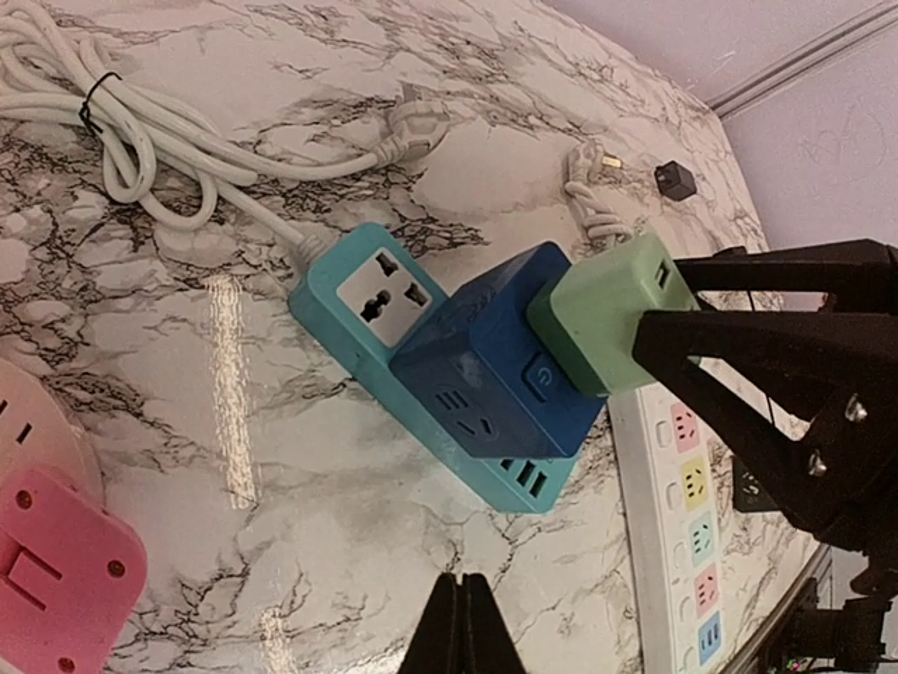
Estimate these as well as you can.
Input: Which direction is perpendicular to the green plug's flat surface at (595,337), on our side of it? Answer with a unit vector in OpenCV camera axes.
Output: x=-0.54, y=0.56, z=-0.63
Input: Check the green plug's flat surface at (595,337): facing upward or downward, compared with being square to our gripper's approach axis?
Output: down
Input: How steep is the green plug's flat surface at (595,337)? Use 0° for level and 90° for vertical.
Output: 85°
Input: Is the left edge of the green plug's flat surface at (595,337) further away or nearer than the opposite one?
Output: further away
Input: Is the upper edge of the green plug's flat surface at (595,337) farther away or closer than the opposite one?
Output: closer
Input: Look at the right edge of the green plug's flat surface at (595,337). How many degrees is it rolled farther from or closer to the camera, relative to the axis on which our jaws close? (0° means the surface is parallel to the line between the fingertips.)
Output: 32° closer
